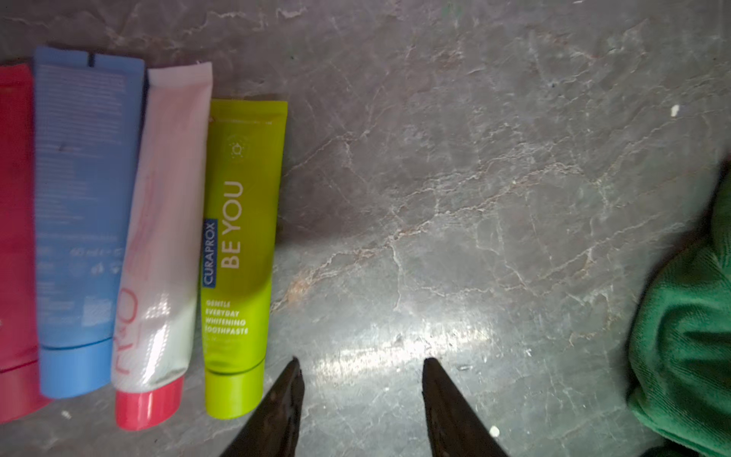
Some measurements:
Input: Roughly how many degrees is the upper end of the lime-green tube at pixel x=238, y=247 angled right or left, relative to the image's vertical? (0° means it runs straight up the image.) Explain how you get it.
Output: Ends: upper x=247, y=92; lower x=229, y=418
Result: Right by 3 degrees
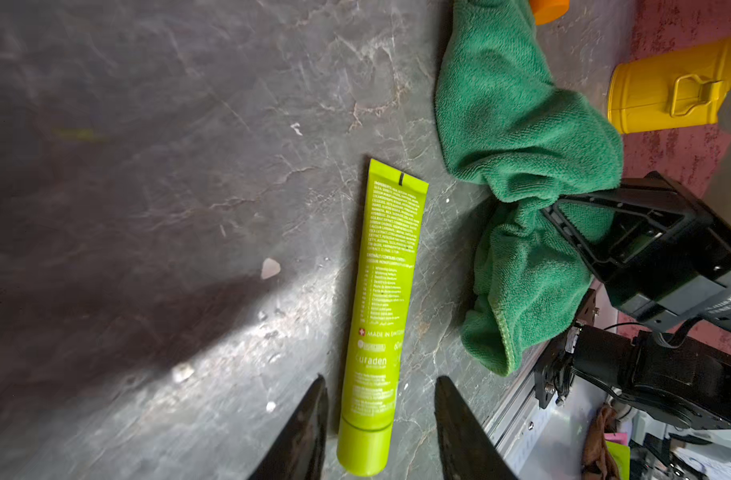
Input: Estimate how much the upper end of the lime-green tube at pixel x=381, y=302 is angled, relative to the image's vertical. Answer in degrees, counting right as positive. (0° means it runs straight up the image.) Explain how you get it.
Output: Ends: upper x=401, y=163; lower x=356, y=475
Result: 8
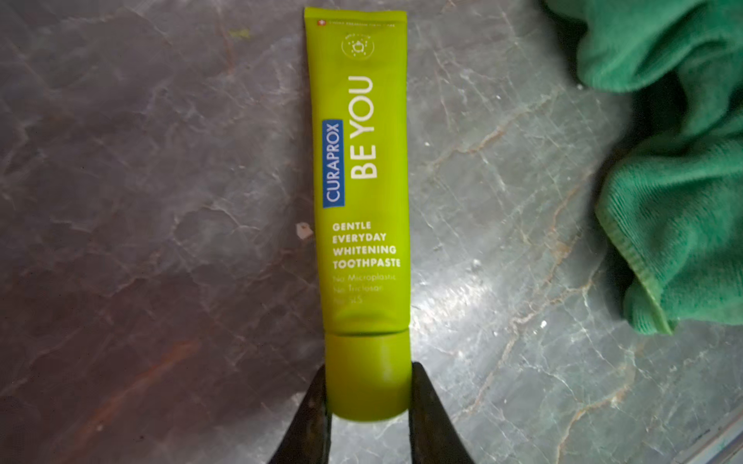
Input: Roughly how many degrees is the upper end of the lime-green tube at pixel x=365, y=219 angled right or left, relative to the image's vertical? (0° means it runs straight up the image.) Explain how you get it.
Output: Ends: upper x=356, y=7; lower x=374, y=420
Result: Left by 2 degrees
